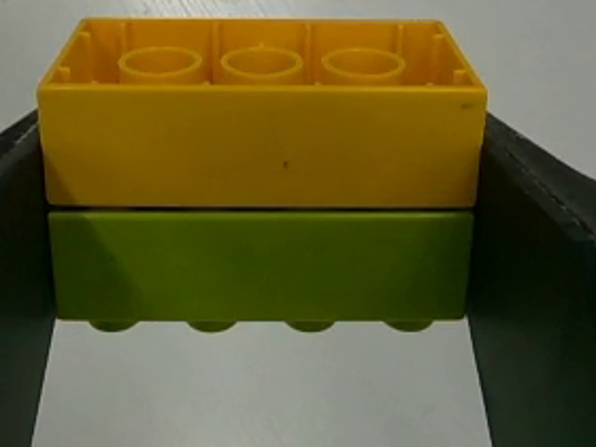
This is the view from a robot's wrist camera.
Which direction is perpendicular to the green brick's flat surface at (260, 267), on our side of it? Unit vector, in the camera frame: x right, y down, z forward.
(0.06, 0.60, -0.80)
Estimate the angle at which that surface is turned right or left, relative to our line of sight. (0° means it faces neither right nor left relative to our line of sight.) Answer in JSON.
{"direction": "right", "degrees": 2}
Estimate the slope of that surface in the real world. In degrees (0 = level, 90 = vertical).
46 deg.
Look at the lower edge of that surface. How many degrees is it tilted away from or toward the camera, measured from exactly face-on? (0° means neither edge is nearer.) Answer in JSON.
{"direction": "away", "degrees": 39}
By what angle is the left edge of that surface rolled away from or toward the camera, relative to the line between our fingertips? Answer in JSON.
{"direction": "toward", "degrees": 2}
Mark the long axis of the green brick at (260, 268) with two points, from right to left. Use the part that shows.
(475, 267) and (46, 268)
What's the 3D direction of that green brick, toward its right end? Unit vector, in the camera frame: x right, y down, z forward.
(1.00, -0.01, 0.07)
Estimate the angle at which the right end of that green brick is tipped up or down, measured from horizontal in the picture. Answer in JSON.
{"direction": "none", "degrees": 0}
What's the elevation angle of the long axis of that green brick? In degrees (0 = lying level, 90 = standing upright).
11 deg.
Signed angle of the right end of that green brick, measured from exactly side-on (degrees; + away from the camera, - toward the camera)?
2
